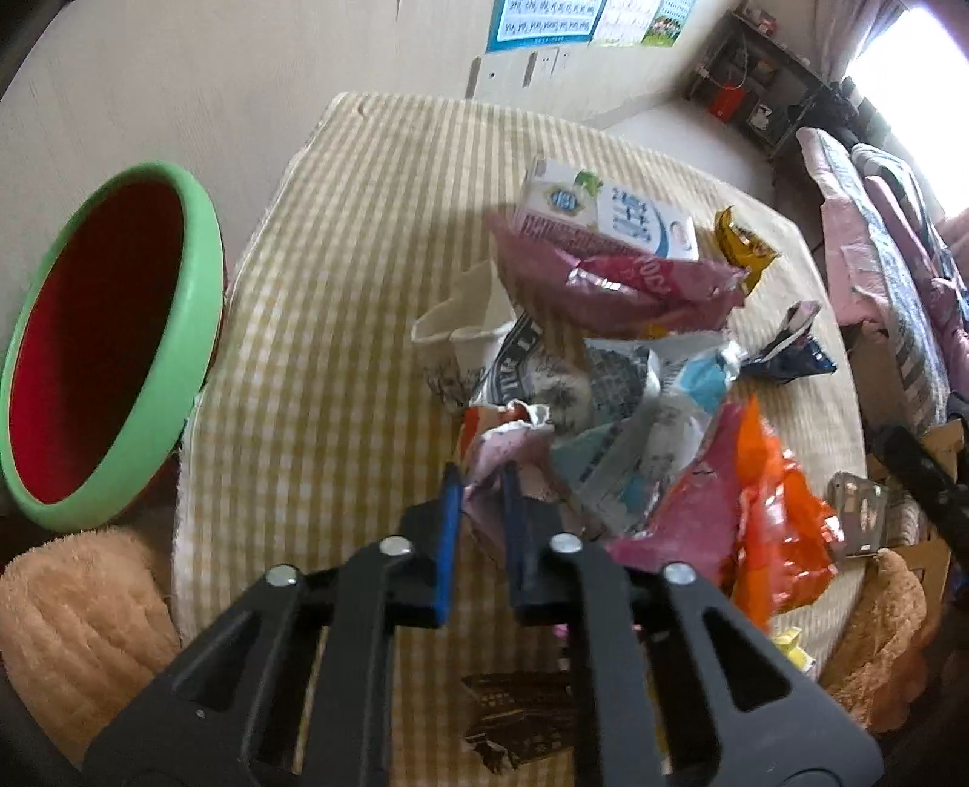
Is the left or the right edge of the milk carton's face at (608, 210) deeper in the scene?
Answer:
Right
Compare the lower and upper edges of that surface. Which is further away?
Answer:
Upper
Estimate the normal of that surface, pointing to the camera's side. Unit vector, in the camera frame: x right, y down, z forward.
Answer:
x=0.16, y=-0.26, z=-0.95
